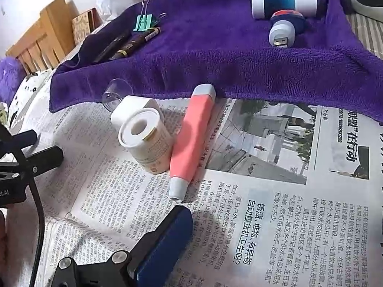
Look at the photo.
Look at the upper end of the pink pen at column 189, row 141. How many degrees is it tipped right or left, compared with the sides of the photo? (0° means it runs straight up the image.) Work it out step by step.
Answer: Ends: upper column 207, row 83; lower column 176, row 200
Result: 15 degrees right.
